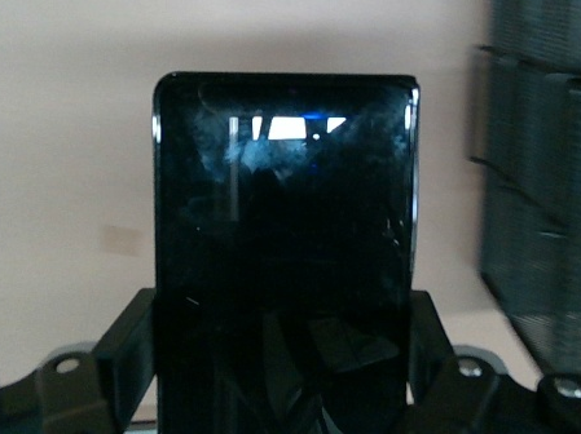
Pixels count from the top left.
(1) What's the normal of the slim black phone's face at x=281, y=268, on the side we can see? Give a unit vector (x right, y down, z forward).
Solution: (-0.11, 0.24, -0.96)
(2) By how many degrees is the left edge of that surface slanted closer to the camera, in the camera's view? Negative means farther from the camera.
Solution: -8
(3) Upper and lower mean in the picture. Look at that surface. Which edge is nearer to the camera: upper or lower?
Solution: the upper edge
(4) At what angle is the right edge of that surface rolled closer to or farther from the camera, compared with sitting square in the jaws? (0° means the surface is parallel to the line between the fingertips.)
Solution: 4° closer to the camera
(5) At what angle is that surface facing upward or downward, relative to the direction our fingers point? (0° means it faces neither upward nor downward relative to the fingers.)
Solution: 3° upward
